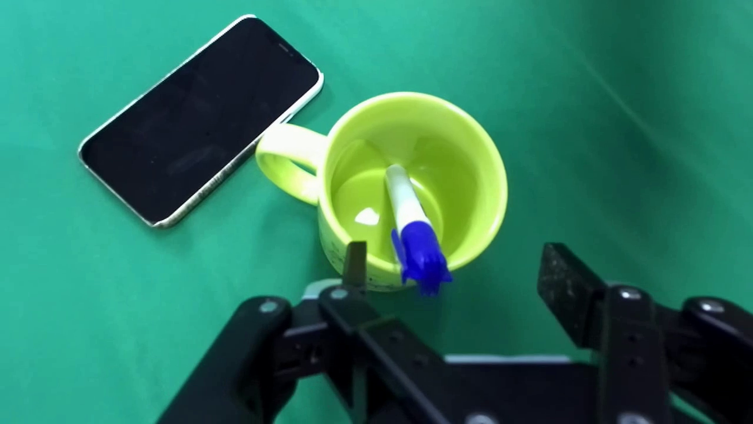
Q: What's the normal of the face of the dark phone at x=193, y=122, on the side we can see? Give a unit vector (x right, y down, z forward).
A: [0.13, -0.26, -0.96]
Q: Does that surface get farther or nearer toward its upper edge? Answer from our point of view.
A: Farther
